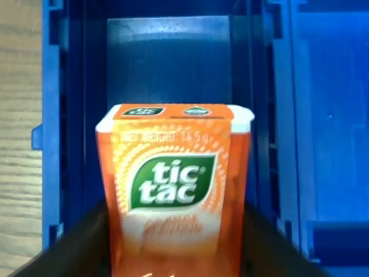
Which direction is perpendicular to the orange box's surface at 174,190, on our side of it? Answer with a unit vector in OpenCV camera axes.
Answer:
x=0.03, y=0.29, z=-0.96
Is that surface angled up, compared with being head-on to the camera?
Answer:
Nope.
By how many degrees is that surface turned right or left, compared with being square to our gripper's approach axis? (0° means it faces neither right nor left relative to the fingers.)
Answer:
3 deg right.
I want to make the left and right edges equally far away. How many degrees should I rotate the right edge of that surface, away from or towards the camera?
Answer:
0 deg.
